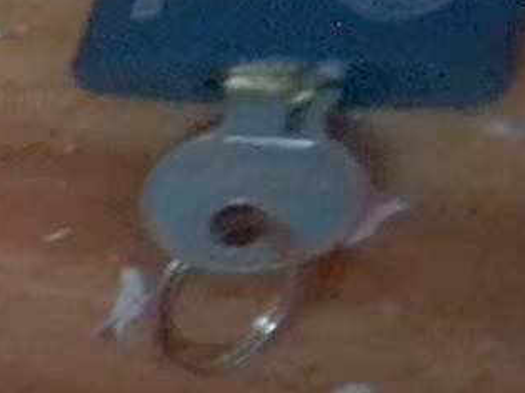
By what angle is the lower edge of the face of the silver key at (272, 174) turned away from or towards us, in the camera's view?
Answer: 17° towards us.
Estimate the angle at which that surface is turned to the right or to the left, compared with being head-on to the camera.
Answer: 0°.
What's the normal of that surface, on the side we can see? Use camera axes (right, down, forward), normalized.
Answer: [0.00, -0.28, -0.96]
